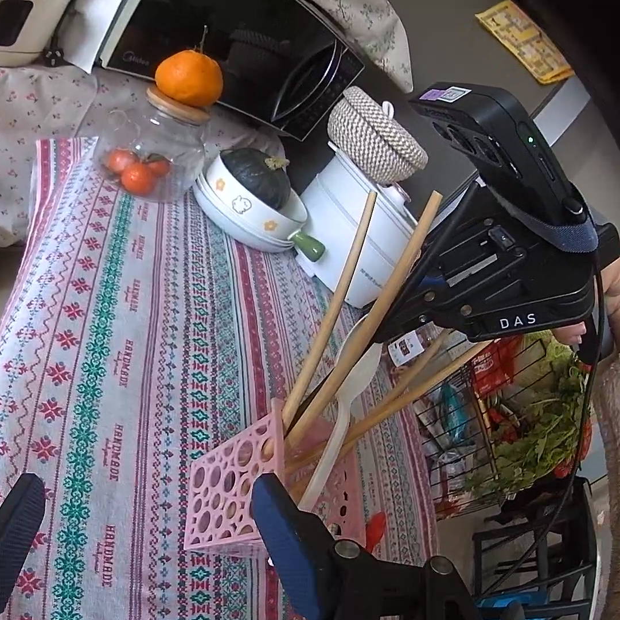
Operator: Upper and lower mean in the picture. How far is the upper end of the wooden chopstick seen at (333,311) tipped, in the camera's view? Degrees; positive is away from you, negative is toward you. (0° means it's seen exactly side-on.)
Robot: -6
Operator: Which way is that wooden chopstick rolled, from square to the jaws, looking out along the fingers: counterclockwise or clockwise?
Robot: clockwise
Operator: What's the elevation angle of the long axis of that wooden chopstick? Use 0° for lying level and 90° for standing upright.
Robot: 57 deg
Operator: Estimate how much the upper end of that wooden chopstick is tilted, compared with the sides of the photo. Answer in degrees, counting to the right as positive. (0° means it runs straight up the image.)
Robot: 22
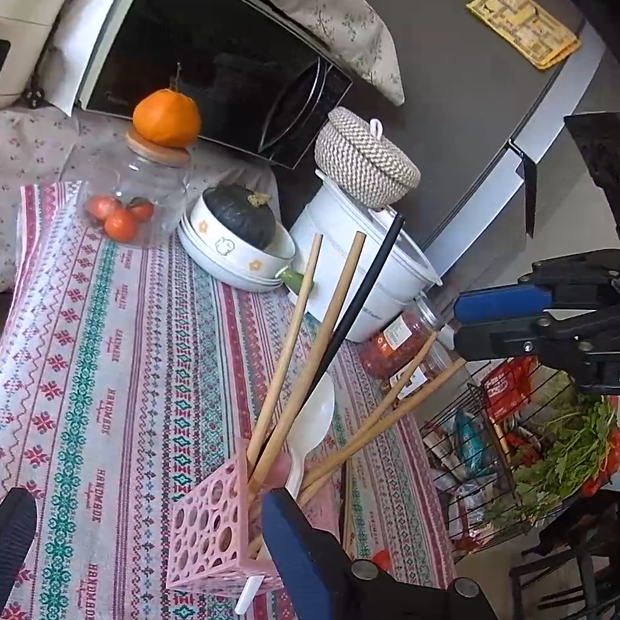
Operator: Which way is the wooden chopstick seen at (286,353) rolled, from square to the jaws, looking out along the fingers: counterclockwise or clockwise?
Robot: clockwise
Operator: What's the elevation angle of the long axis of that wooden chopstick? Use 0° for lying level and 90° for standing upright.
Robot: 57 deg
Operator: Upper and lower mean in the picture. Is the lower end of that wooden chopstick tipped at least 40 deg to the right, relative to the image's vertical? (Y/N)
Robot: N
